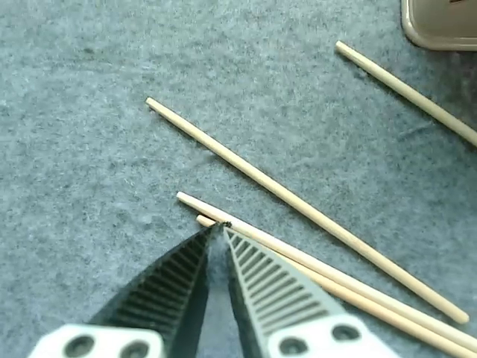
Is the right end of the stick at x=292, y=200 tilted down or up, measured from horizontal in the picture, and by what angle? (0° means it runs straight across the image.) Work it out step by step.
Ends: right x=467, y=321; left x=147, y=98
Result: 35° down.
